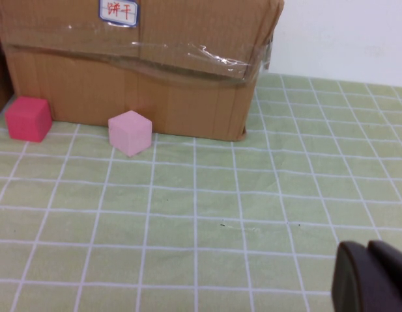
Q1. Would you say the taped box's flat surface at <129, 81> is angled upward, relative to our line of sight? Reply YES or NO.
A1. NO

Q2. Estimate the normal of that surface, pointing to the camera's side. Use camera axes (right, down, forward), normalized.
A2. [0.01, 0.73, -0.68]

